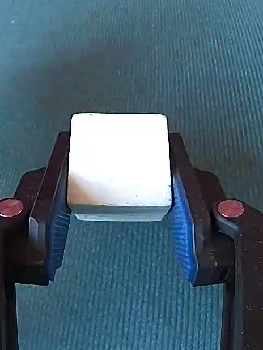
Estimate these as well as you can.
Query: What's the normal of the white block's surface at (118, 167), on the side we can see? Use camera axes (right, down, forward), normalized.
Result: (-0.08, -0.32, -0.94)
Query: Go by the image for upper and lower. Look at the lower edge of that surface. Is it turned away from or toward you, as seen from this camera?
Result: toward
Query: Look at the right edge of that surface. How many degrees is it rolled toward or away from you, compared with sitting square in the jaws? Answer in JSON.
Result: {"direction": "toward", "degrees": 7}
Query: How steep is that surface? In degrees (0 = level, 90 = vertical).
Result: 13 degrees
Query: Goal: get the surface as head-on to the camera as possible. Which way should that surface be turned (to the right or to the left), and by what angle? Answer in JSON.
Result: {"turn": "right", "degrees": 7}
